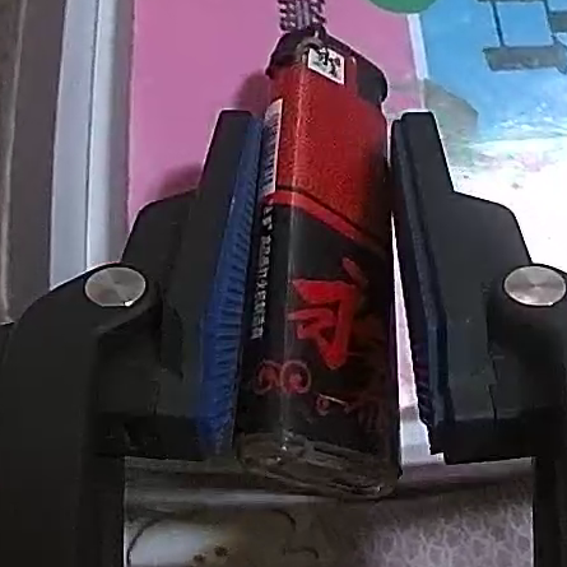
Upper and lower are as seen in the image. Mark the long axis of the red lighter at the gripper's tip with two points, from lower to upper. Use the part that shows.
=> (x=316, y=496) and (x=325, y=26)
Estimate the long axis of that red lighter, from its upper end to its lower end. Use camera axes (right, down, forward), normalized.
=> x=-0.05, y=0.91, z=-0.42
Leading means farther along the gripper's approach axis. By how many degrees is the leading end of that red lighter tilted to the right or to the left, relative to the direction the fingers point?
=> to the right by 1 degree
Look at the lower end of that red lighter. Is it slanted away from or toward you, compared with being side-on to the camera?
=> toward me
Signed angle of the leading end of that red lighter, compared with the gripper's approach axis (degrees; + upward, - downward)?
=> 24
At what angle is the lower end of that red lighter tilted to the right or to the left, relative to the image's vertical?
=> to the left by 1 degree
